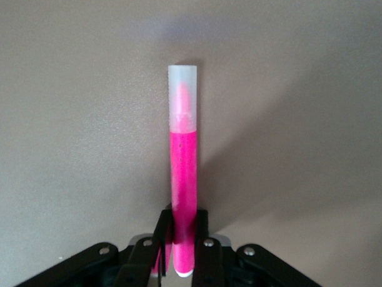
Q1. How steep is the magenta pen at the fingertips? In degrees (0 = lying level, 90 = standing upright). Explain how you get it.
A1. Ends: upper x=182, y=65; lower x=184, y=276
Axis, lower to upper (right, down, forward): [0.00, -0.97, -0.26]
Up: [-0.12, 0.28, -0.95]
Result: 2°

